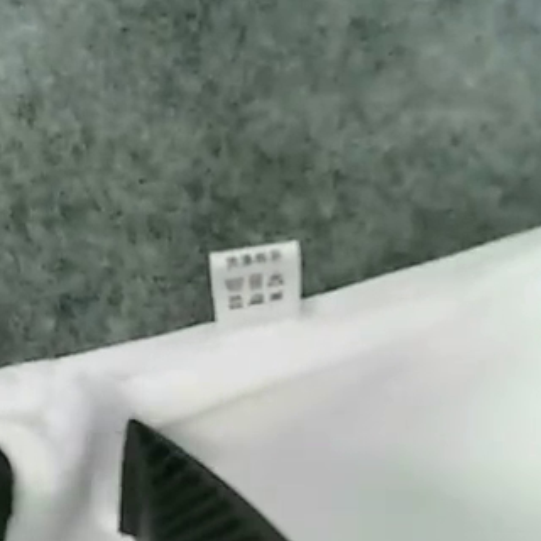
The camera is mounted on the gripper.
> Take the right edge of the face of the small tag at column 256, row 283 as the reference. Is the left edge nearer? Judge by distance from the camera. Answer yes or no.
Yes
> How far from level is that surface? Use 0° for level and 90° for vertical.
1°
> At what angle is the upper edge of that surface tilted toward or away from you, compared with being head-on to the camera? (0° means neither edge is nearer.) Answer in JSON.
{"direction": "toward", "degrees": 3}
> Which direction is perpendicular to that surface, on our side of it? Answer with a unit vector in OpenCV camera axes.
x=0.16, y=0.03, z=-0.99
